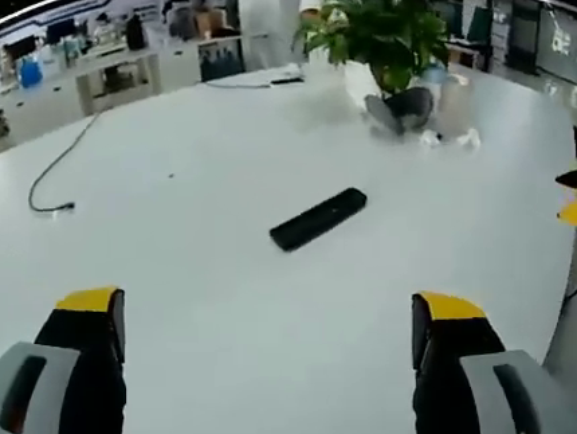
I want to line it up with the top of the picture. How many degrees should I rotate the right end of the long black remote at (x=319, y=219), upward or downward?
Turn it 29 deg down
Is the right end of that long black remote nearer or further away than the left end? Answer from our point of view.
Further away
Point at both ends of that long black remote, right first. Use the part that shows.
(x=363, y=193) and (x=274, y=243)
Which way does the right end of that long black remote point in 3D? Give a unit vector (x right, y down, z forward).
[0.82, -0.41, 0.41]
